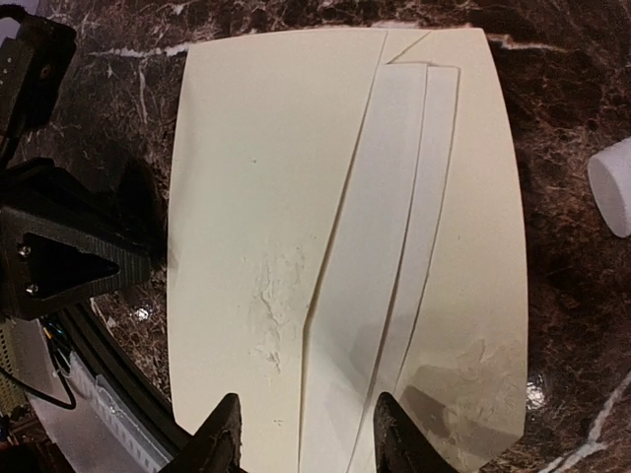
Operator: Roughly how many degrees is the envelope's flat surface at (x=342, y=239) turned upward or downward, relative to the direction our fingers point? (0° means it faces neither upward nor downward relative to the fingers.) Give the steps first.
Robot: Normal (right, down, forward): (-0.47, 0.12, -0.87)
Fingers: (-0.02, -0.43, 0.90)
Result: Upward by 18 degrees
